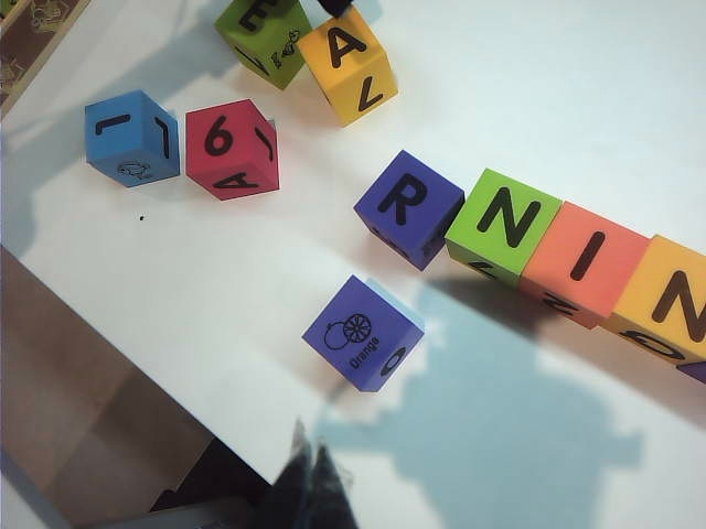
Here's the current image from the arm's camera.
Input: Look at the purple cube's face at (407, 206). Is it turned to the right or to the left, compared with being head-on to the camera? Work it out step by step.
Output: Normal (right, down, forward): (-0.27, -0.20, -0.94)
Result: Left
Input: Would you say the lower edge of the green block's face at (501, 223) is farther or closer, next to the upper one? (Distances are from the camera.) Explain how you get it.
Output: Normal (right, down, forward): (-0.27, -0.23, -0.94)
Result: Closer
